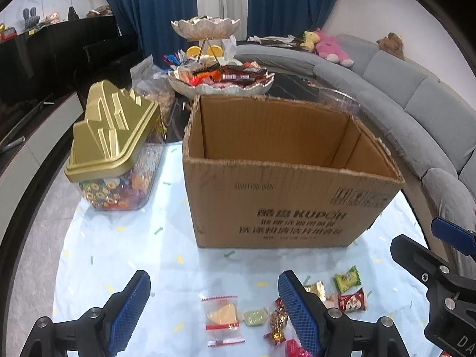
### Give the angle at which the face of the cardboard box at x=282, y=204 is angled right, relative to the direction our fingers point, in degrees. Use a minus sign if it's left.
-4

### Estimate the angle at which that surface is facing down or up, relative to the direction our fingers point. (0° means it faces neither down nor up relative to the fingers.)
down by 42°

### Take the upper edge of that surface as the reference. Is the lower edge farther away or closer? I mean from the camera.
farther away

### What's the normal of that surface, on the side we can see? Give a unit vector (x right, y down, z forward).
[0.03, 0.71, -0.71]

